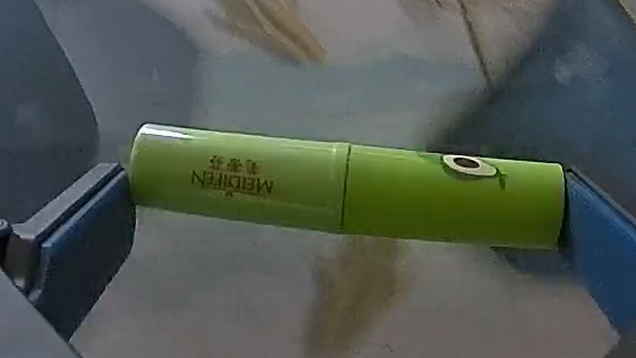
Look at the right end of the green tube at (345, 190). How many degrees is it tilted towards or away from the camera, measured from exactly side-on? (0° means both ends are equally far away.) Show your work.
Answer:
Ends: right (564, 209); left (127, 161)
Axis, left to right (right, down, forward): x=0.99, y=0.11, z=-0.11
Result: 5° towards
